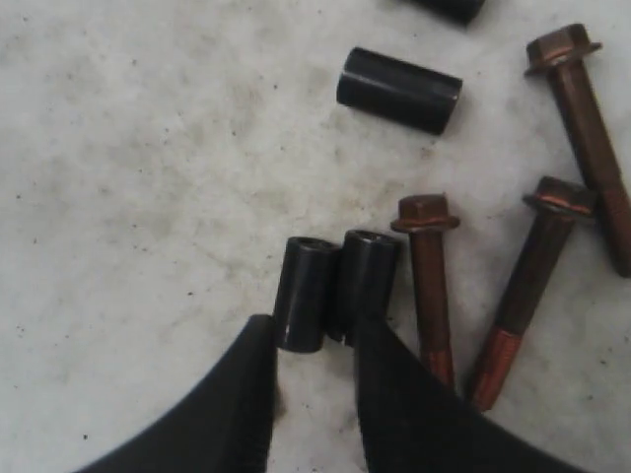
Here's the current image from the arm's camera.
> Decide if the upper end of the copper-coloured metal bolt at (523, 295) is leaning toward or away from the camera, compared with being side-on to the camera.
toward
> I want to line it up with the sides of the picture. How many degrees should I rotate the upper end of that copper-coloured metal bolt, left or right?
turn it 22° left
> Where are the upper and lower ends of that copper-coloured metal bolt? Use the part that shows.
(569, 182) and (477, 407)
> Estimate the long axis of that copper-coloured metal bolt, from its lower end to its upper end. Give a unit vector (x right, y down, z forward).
(0.29, -0.93, -0.24)
